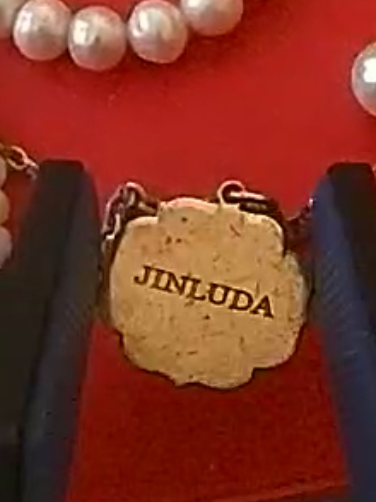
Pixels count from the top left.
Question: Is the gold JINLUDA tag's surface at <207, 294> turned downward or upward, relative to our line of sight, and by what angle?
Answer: up by 3°

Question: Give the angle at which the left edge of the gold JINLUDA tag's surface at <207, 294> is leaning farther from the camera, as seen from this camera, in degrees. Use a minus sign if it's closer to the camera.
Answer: 3

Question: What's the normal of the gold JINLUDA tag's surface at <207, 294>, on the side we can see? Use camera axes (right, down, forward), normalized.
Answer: (-0.08, -0.09, -0.99)

